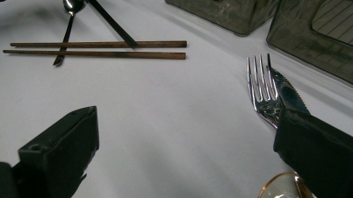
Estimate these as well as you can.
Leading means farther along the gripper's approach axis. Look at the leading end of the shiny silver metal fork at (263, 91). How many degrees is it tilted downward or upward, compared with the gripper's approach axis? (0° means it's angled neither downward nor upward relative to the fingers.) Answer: 34° upward
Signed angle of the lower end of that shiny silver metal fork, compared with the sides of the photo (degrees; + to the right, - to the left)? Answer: 16
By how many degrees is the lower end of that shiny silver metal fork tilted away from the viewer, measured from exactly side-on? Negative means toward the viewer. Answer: -39
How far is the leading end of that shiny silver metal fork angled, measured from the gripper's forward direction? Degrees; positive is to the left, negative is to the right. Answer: -7
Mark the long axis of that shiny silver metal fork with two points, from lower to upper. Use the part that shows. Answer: (274, 128) and (253, 55)
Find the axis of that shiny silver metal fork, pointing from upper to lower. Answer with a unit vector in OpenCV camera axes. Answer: (-0.06, 0.79, -0.61)
